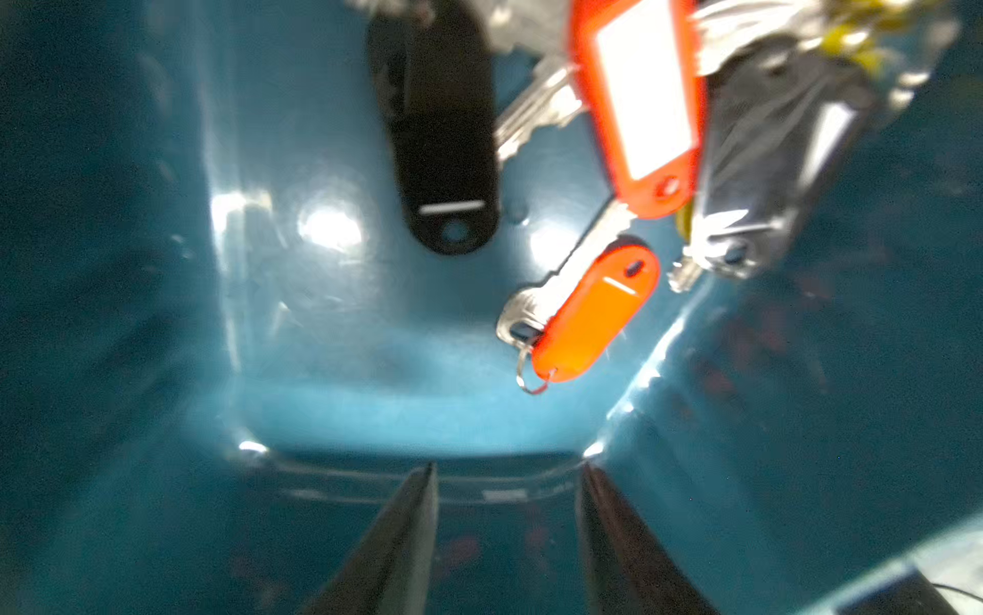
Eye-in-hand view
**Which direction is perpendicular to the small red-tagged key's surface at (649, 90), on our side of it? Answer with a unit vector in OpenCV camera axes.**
(0.13, 0.59, -0.80)

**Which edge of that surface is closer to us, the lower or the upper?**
the upper edge

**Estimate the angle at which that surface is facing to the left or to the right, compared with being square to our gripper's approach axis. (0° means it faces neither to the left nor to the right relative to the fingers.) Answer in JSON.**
{"direction": "right", "degrees": 8}

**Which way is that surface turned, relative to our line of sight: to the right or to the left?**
right

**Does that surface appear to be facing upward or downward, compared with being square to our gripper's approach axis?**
down

